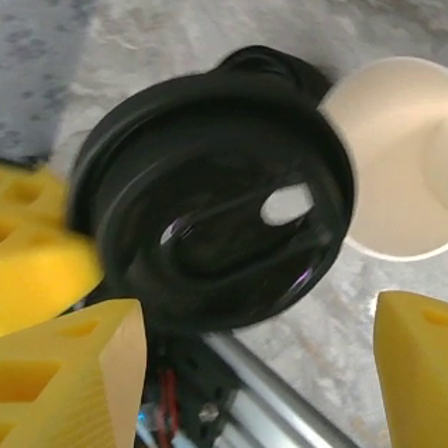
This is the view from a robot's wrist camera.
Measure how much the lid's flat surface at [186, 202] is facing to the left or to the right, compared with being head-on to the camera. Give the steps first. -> Normal (right, down, forward): [0.17, 0.52, -0.84]
Result: To the right by 7°.
